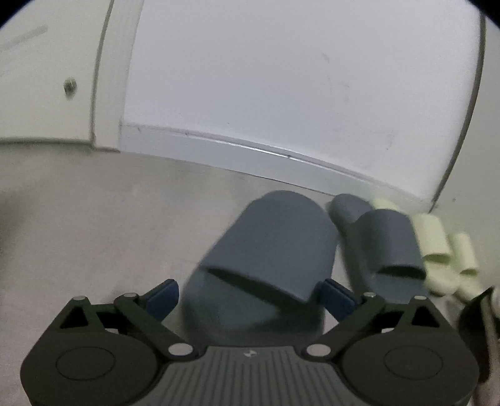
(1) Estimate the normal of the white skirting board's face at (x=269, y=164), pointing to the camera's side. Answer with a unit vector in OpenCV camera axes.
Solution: [0.01, 0.38, -0.92]
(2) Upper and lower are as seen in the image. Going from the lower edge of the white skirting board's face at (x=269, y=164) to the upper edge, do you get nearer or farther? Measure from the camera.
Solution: Nearer
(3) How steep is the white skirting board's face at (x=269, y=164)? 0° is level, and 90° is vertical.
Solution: 84°
